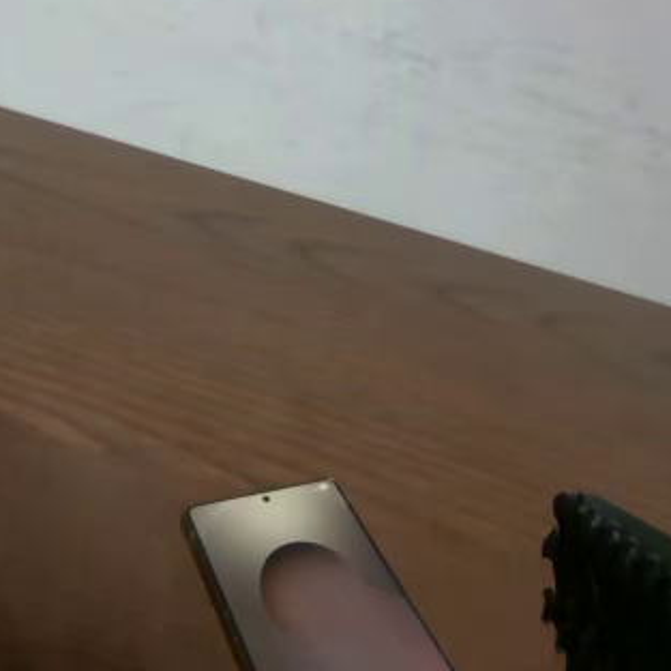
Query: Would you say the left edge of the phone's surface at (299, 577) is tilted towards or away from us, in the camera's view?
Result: Towards.
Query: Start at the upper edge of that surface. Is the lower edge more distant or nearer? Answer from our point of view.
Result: Nearer.
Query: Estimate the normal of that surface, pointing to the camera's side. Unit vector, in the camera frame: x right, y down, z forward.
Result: x=0.33, y=-0.77, z=-0.55
